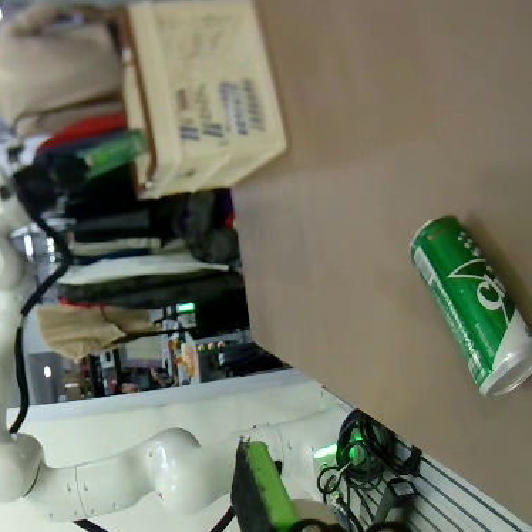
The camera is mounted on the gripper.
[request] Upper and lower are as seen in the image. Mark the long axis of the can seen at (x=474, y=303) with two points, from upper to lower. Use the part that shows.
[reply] (x=430, y=221) and (x=512, y=389)
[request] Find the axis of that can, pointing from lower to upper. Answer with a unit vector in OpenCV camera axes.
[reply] [-0.23, -0.74, 0.63]
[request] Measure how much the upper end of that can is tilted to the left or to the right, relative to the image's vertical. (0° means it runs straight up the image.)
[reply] 26° left.
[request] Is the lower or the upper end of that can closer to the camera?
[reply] Lower.
